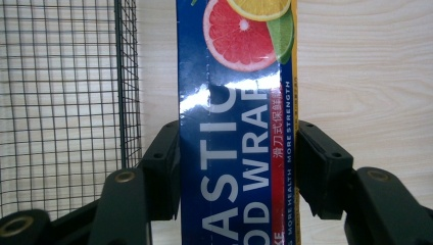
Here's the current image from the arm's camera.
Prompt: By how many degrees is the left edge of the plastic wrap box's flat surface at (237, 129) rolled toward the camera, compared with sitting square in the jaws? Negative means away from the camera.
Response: -1

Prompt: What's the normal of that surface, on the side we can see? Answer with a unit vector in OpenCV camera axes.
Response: x=-0.02, y=-0.02, z=-1.00

